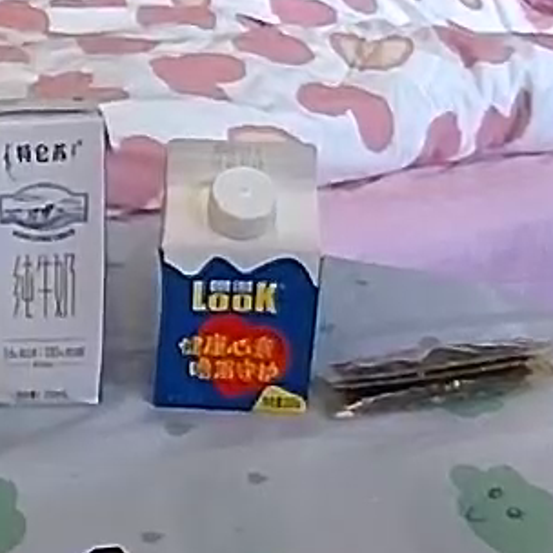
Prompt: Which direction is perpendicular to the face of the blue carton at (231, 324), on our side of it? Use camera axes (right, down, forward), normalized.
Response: [0.09, 0.35, -0.93]

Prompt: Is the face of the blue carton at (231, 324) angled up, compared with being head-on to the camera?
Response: No

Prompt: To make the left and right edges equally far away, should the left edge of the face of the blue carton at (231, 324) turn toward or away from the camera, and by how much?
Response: Turn it away from the camera by 3°

